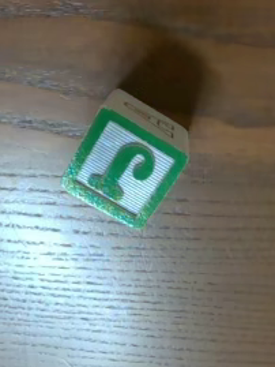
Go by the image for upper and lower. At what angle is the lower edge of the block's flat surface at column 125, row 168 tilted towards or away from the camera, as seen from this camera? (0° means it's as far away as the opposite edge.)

19° away

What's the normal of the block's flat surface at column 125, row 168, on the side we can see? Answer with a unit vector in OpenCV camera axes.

x=-0.09, y=0.36, z=-0.93

